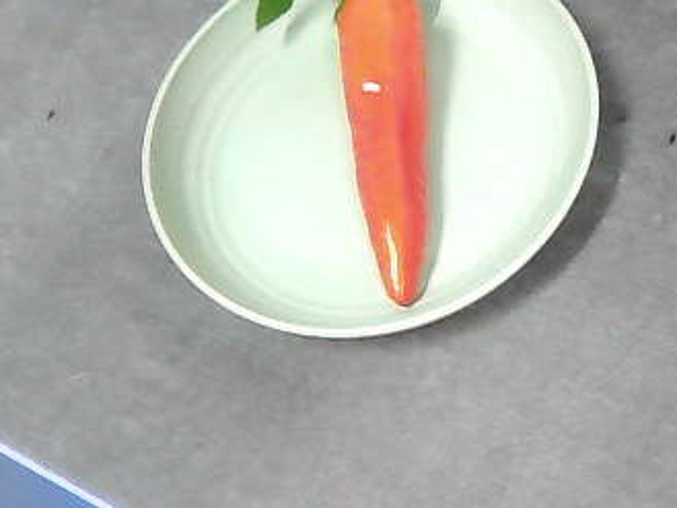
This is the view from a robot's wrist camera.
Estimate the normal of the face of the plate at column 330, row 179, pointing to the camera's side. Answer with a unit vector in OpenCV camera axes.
(-0.23, -0.51, -0.83)
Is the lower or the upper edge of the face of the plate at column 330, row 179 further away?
The upper edge.
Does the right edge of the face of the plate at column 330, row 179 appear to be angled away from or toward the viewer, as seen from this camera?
Toward the viewer.
